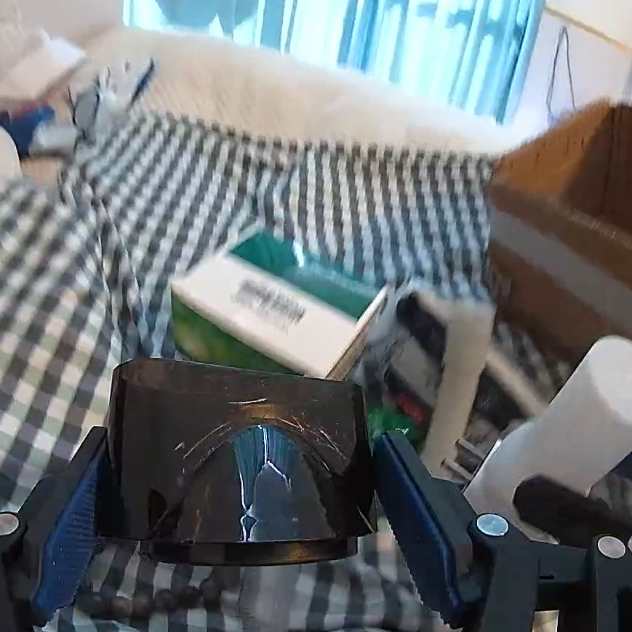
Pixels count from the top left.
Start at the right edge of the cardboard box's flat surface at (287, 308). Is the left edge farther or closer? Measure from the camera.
closer
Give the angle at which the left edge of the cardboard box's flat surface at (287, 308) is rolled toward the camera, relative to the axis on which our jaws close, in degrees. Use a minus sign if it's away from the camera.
2
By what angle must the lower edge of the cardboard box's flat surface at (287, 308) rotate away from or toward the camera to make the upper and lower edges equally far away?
turn it 45 degrees away from the camera
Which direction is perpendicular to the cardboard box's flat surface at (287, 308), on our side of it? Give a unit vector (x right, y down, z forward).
x=0.17, y=-0.69, z=-0.71
